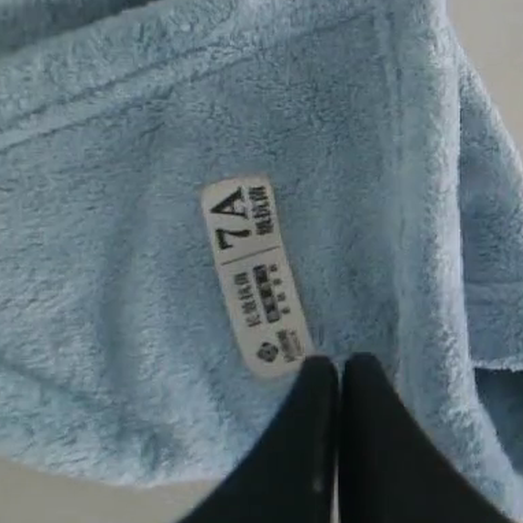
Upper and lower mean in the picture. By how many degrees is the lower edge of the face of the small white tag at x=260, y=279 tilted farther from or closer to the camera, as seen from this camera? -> farther by 5°
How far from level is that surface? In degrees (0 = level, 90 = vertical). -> 4°
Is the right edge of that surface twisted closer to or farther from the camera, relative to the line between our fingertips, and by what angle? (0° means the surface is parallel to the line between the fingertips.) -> farther by 6°
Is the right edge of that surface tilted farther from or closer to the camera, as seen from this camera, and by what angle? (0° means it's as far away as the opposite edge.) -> 0°
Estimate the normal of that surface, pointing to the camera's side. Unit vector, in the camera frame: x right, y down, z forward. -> x=0.01, y=0.07, z=-1.00
